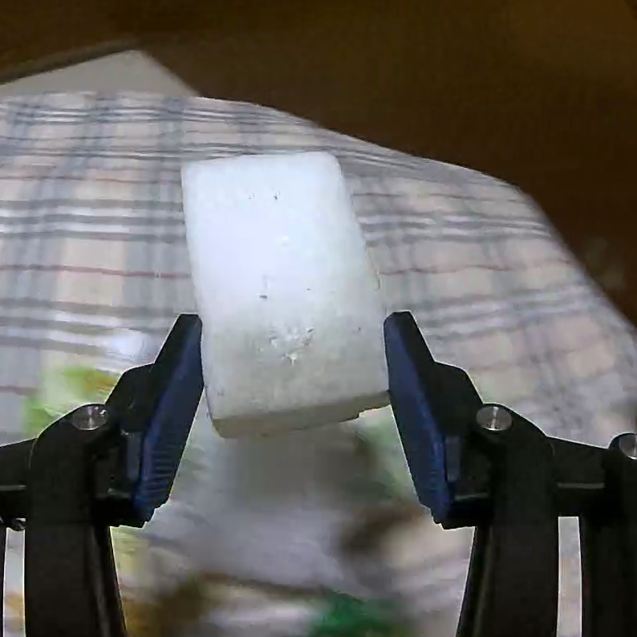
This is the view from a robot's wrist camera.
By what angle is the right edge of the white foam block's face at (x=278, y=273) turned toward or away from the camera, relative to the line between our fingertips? Away by 2°
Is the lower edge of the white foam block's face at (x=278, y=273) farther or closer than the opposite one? Closer
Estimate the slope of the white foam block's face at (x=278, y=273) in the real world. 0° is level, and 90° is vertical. 15°
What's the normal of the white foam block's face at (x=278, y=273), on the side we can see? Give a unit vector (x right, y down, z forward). [0.09, -0.38, -0.92]
